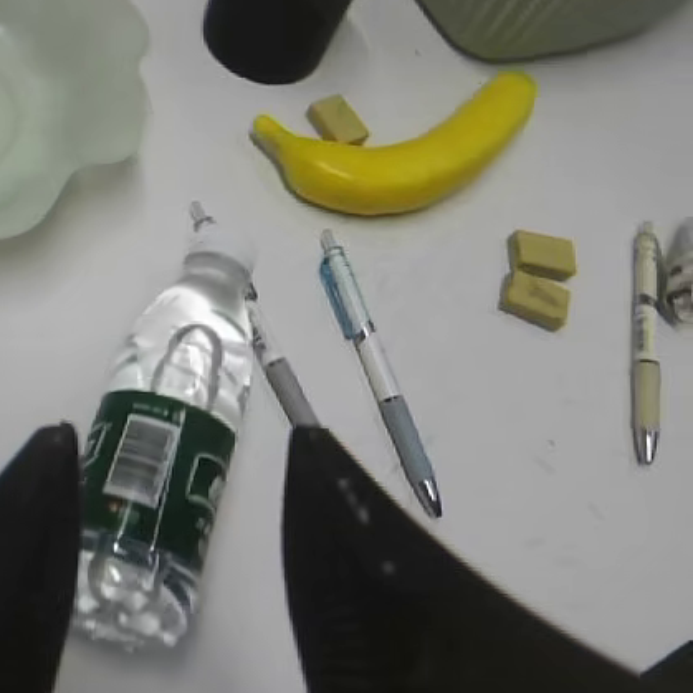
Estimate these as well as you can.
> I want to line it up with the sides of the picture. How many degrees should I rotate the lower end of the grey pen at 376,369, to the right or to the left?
turn it left by 23°
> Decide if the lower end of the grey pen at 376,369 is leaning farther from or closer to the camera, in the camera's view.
closer
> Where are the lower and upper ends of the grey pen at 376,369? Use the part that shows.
438,516 and 319,233
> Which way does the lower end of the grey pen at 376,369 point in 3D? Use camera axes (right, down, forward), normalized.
(0.35, 0.91, -0.23)
